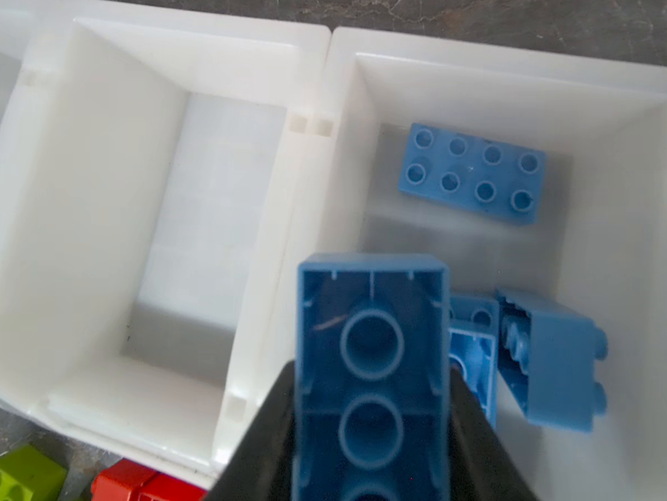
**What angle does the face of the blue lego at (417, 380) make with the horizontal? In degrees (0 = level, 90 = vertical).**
10 degrees

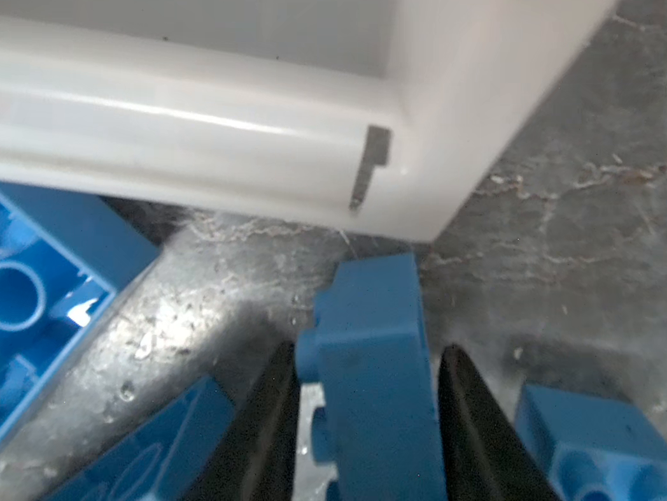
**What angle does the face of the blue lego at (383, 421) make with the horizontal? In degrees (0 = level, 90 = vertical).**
7 degrees

